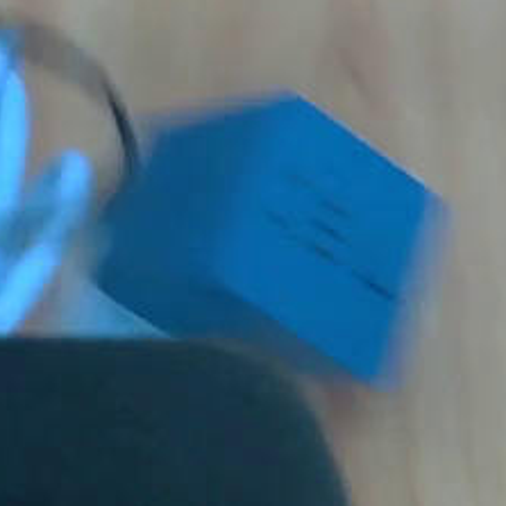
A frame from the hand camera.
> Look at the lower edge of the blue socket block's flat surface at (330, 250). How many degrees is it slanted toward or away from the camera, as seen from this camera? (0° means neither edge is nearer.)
Toward by 3 degrees
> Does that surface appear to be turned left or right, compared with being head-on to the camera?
Right
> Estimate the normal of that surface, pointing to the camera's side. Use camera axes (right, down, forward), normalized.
x=0.61, y=-0.03, z=-0.79
